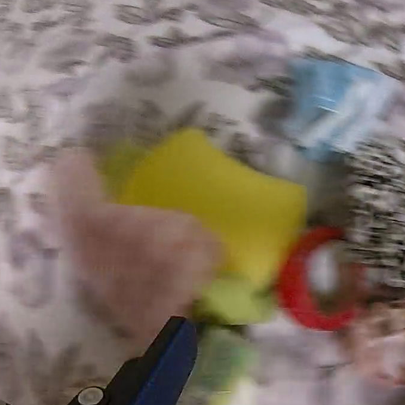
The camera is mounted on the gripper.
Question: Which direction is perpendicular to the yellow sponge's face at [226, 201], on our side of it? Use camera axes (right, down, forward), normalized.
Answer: [-0.09, -0.41, -0.91]

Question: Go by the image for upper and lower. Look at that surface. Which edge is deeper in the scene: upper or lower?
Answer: the upper edge

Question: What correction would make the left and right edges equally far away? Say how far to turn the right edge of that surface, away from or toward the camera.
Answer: turn it 2 degrees away from the camera

